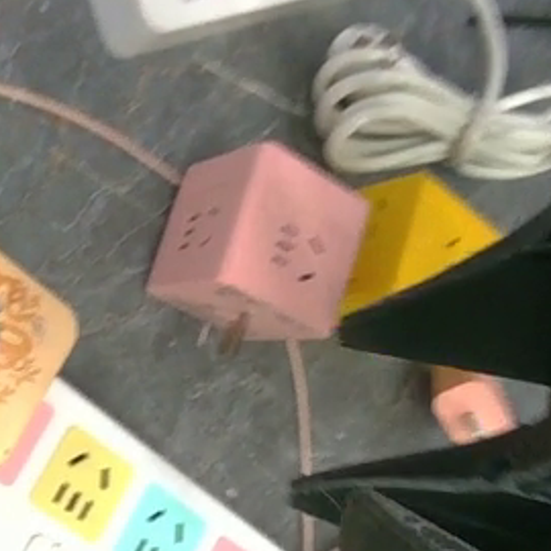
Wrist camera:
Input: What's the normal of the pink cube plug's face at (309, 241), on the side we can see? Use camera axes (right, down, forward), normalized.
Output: [0.61, -0.06, -0.79]
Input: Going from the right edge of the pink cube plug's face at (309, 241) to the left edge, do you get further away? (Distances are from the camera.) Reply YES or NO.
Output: NO
